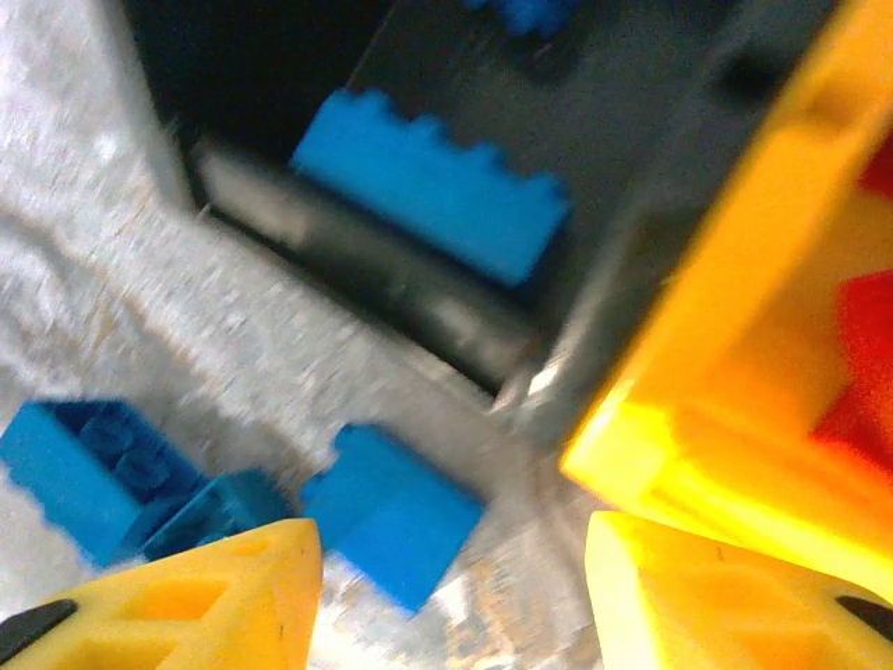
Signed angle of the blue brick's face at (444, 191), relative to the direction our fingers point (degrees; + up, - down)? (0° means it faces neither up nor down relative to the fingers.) 34
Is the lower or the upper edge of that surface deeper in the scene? the upper edge
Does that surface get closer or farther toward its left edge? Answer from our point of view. farther
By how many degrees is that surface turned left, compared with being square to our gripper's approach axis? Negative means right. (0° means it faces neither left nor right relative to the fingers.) 14
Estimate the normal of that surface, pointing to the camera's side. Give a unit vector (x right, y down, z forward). (-0.22, -0.15, -0.97)
